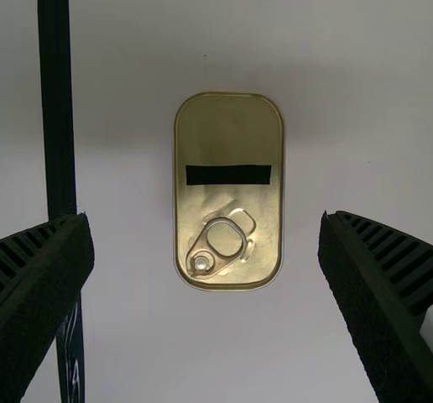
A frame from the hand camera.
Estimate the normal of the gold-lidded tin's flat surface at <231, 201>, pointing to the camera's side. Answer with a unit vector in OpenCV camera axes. [-0.01, 0.09, -1.00]
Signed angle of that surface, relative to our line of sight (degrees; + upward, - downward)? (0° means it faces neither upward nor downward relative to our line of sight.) -5
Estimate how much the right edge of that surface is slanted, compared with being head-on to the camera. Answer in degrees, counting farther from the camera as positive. 2
